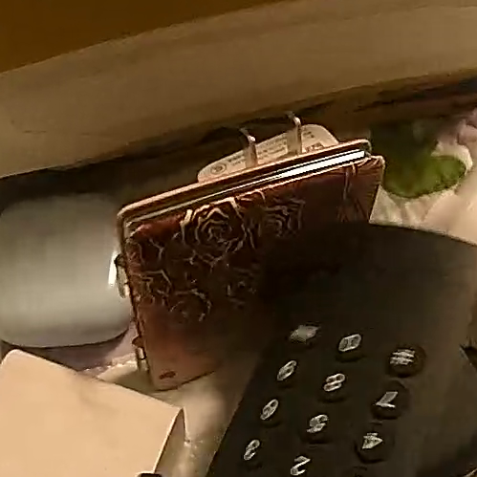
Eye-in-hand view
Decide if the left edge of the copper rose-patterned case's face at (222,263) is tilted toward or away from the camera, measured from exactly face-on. toward
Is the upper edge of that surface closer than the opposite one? yes
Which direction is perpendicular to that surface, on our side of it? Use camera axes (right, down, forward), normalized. x=0.40, y=0.59, z=-0.70
